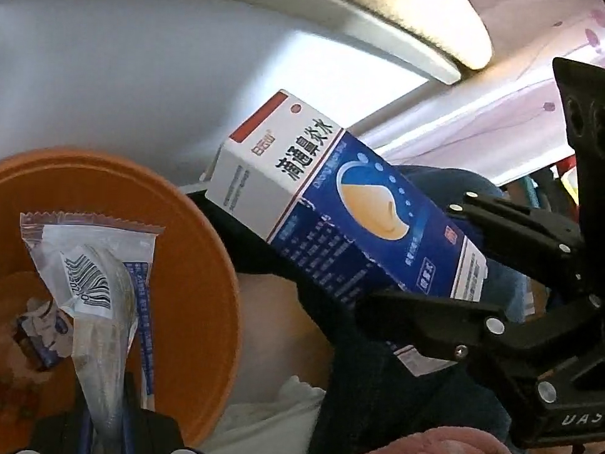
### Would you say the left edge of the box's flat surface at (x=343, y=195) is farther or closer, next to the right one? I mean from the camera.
Closer.

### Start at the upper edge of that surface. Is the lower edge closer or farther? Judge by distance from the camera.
Closer.

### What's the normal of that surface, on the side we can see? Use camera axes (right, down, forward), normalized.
x=0.44, y=-0.50, z=-0.75

